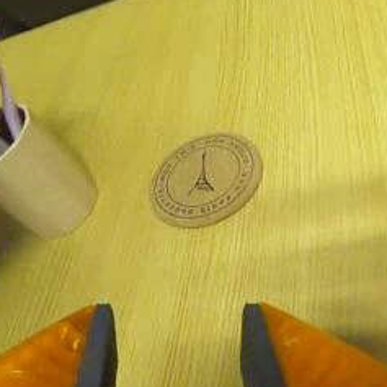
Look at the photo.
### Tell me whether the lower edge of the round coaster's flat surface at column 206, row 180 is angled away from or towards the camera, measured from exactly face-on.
towards

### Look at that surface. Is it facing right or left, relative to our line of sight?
left

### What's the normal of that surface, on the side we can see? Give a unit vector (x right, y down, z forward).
[-0.44, -0.54, -0.71]

